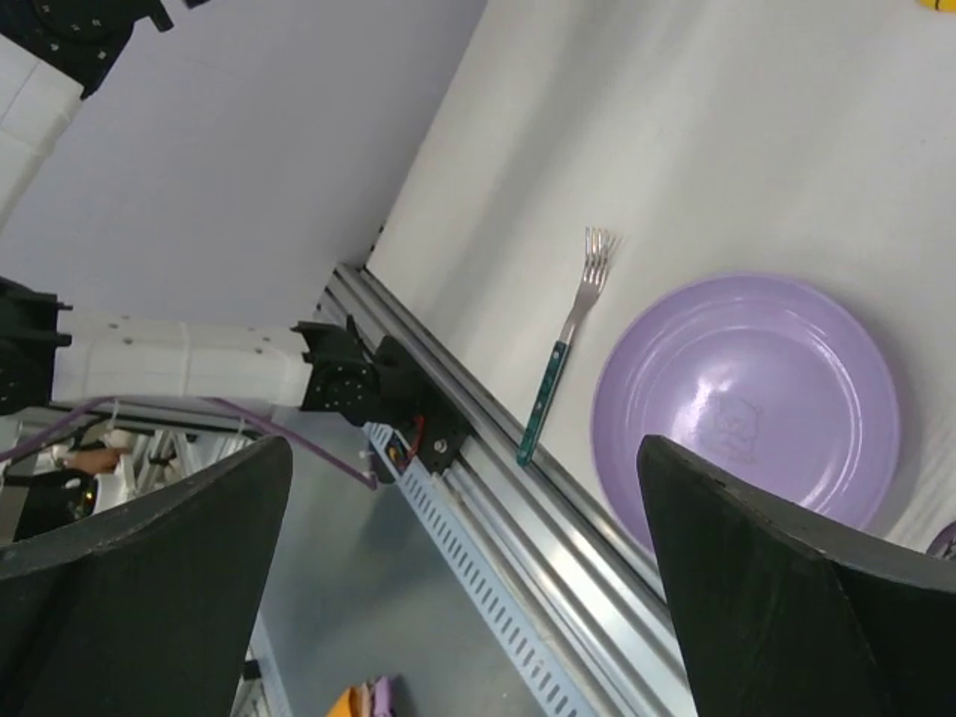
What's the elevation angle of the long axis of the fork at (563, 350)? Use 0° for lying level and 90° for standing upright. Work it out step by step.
Ends: upper (610, 231); lower (517, 465)
Axis, lower to upper (right, down, forward): [0.36, -0.93, -0.09]
Up: [-0.73, -0.19, -0.65]
Result: 2°

